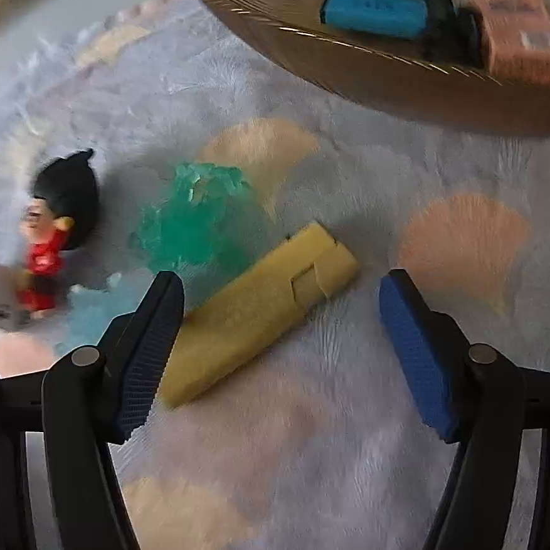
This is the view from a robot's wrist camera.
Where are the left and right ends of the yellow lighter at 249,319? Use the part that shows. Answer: 155,391 and 339,240
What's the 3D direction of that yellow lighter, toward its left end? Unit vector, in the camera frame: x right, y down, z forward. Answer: [-0.76, 0.65, -0.11]
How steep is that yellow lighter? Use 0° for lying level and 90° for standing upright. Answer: 1°.
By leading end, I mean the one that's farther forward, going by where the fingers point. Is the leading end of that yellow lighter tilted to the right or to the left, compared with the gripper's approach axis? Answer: Right.
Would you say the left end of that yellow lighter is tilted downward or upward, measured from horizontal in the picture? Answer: Down.
